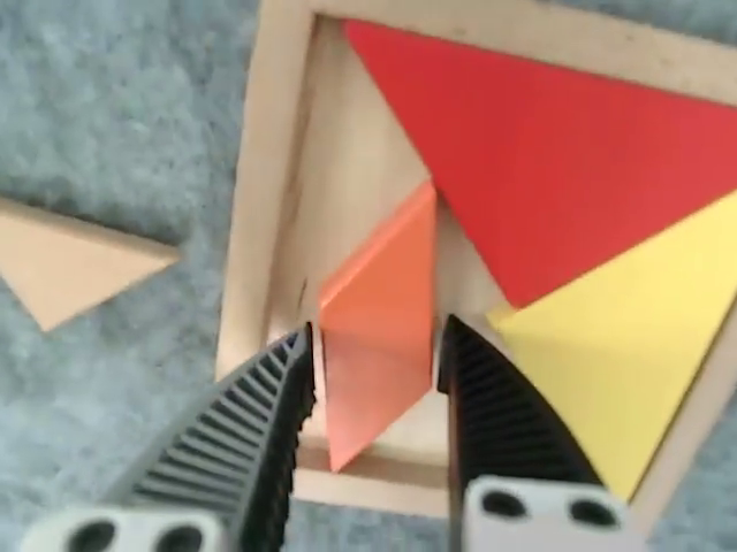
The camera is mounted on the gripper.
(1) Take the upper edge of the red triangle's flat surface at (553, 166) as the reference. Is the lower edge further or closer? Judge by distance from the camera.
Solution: Further.
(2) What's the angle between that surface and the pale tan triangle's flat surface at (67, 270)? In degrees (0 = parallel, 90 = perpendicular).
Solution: 3 degrees.
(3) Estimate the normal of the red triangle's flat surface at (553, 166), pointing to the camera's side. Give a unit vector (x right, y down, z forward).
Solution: [-0.02, 0.38, -0.93]
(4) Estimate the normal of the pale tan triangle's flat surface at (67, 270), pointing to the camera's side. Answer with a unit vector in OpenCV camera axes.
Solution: [0.03, 0.36, -0.93]
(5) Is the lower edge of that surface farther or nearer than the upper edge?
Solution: Farther.
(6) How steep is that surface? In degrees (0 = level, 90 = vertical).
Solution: 1 degree.
